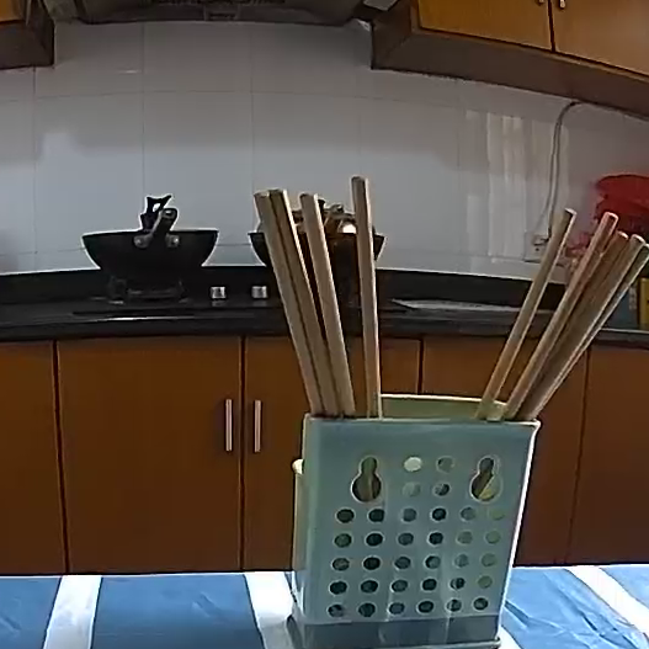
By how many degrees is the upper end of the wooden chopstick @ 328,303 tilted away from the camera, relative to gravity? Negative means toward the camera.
-28
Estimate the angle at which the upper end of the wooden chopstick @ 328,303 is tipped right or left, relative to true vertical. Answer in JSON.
{"direction": "left", "degrees": 11}
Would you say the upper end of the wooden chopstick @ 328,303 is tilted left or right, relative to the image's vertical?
left
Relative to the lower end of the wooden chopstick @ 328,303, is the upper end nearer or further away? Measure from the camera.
nearer
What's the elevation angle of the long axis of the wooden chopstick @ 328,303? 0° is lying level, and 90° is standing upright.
60 degrees
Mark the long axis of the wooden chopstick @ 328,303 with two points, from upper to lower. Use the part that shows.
307,192 and 347,416
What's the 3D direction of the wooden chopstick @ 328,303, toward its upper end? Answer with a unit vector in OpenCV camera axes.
(-0.15, -0.85, -0.50)
